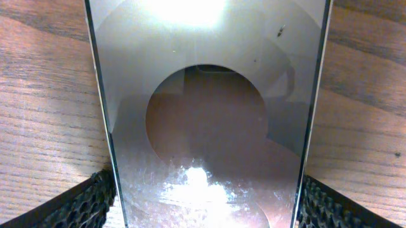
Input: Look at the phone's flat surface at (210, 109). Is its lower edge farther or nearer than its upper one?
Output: Farther.
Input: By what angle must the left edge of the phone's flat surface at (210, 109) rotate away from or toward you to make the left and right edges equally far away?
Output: Turn it away from me by 2°.
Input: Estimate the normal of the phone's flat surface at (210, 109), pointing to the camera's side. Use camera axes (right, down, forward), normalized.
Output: [-0.01, 0.36, -0.93]
